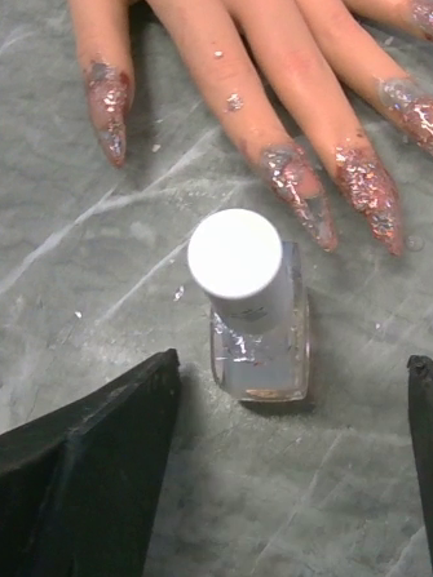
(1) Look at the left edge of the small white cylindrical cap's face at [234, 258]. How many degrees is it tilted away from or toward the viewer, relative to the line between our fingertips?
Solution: 2 deg toward.
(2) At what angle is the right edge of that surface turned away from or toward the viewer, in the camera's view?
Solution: 6 deg toward.
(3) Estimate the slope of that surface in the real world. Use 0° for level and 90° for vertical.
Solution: 6 deg.
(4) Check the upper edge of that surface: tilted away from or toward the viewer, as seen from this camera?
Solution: Away.
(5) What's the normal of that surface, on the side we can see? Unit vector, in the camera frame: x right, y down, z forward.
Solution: (-0.13, -0.23, -0.96)
